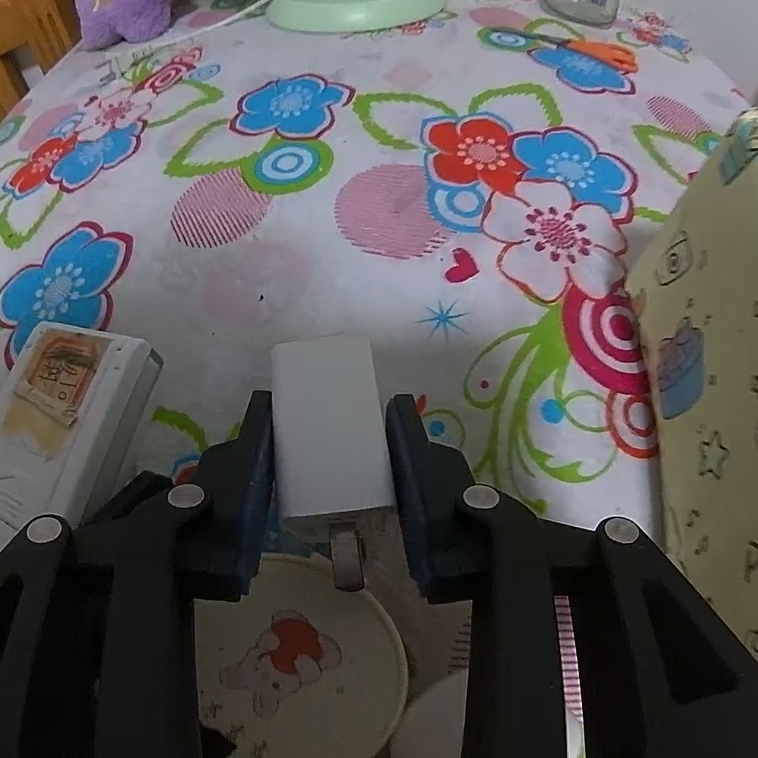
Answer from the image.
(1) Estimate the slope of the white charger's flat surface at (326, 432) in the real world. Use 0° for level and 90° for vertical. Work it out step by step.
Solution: Normal (right, down, forward): (0.00, -0.51, -0.86)
Up: (-0.03, -0.43, -0.90)
Result: 5 degrees
